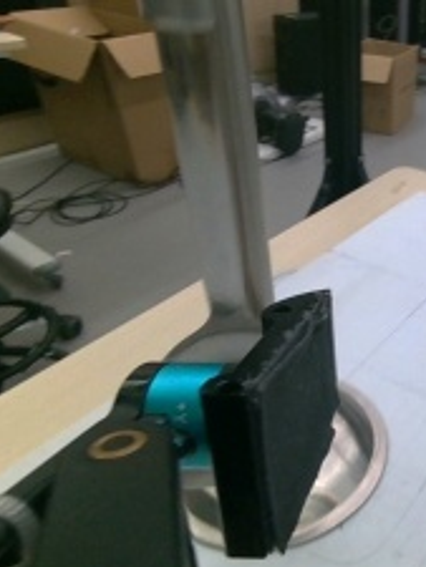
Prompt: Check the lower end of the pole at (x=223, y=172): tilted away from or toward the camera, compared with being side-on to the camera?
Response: Away

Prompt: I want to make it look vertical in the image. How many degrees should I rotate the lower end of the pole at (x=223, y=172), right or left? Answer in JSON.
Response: {"turn": "left", "degrees": 10}

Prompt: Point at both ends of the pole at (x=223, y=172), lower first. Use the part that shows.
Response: (x=250, y=322) and (x=193, y=0)

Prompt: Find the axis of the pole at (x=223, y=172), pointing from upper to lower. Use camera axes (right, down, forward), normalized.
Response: [0.16, 0.83, 0.54]

